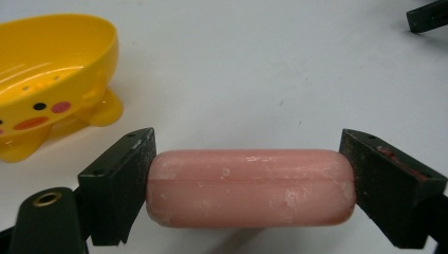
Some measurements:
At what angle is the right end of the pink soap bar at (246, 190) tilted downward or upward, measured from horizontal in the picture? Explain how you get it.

Ends: right (354, 188); left (146, 191)
Result: 1° upward

